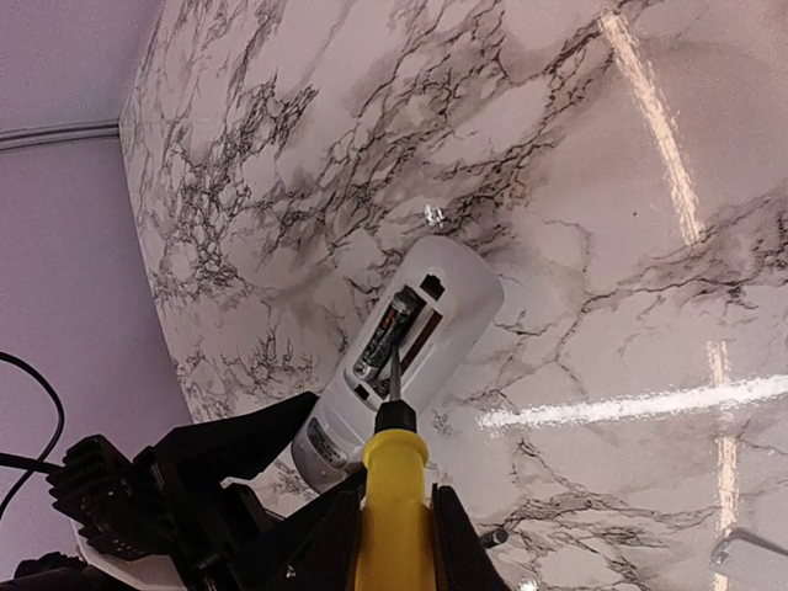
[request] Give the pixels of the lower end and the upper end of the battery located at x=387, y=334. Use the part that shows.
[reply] x=360, y=379 and x=414, y=290
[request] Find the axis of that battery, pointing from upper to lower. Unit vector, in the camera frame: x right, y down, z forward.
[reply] x=-0.47, y=0.81, z=0.37
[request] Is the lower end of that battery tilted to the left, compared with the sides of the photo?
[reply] yes
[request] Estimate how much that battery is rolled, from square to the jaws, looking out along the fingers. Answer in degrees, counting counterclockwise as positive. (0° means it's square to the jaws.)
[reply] -28
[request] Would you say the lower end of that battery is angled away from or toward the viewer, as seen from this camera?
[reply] away from the viewer
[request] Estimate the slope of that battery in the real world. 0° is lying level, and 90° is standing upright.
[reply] 14 degrees
